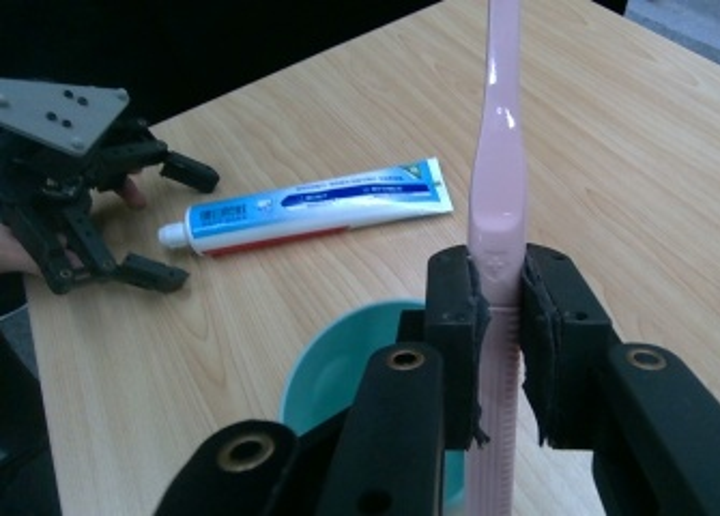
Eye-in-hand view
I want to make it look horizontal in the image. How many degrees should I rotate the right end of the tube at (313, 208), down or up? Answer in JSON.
{"turn": "down", "degrees": 12}
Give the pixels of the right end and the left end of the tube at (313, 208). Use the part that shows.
(447, 180) and (160, 241)
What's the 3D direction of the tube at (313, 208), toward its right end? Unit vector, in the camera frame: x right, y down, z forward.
(0.97, -0.23, 0.00)
